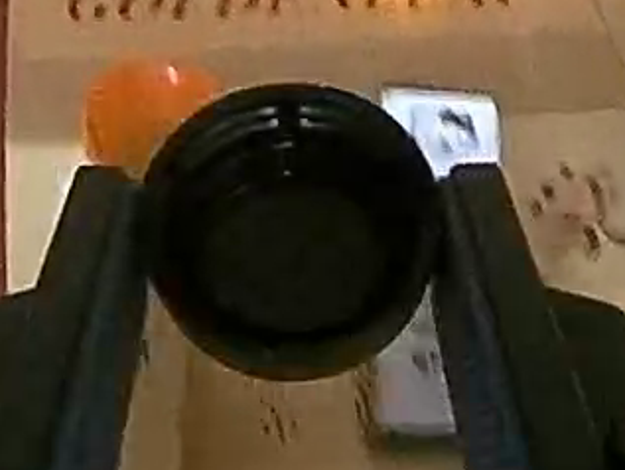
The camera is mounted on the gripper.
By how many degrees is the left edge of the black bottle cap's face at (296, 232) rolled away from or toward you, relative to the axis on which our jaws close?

4° away from me

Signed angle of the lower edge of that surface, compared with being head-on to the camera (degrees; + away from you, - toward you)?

5

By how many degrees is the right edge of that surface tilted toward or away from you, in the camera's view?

3° toward me

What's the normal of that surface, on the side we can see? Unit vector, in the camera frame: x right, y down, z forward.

[-0.05, 0.09, -1.00]

